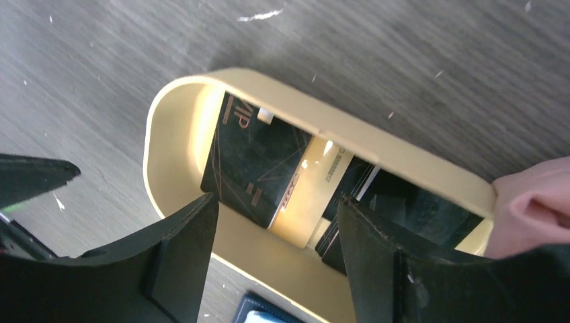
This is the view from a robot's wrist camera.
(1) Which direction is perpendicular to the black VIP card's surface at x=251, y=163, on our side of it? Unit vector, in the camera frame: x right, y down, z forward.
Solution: (-0.35, 0.41, -0.84)
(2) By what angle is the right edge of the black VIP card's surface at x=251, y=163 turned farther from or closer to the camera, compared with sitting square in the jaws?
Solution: 21° closer
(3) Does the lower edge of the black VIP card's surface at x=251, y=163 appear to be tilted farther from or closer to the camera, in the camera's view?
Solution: Farther
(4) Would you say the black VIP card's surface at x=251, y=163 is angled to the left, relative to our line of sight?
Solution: Yes
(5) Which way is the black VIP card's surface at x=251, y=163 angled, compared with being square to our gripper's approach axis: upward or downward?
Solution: Up
